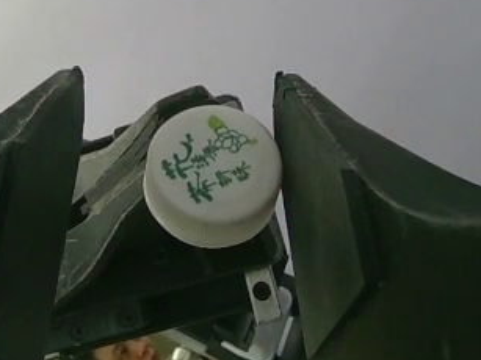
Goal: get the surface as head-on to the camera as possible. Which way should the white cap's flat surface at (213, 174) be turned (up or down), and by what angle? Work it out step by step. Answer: Normal (right, down, forward): (0.06, -0.44, -0.90)
Result: Turn it down by 27 degrees
